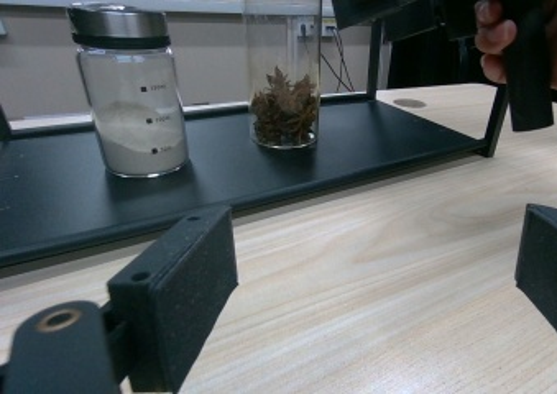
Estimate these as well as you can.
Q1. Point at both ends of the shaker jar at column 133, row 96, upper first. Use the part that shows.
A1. column 112, row 4 and column 150, row 177

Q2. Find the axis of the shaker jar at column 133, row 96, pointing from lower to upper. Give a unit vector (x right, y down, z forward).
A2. (-0.04, -0.89, -0.46)

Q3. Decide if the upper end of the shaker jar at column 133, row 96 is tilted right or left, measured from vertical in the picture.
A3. Left

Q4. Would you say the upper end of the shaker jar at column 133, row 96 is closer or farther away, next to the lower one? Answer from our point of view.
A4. Closer

